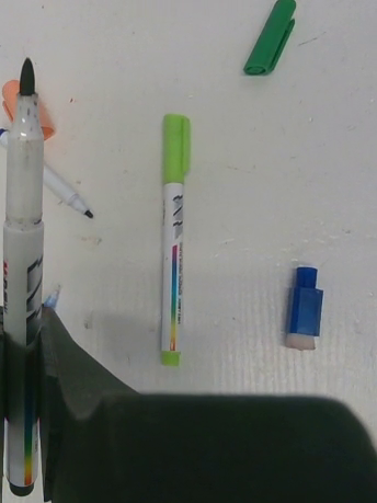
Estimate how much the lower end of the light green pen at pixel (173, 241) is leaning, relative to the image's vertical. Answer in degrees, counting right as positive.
-2

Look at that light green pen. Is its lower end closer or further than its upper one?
Closer

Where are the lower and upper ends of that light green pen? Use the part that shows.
(169, 364) and (176, 113)

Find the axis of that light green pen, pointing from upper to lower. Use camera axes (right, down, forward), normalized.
[-0.02, 0.98, -0.18]

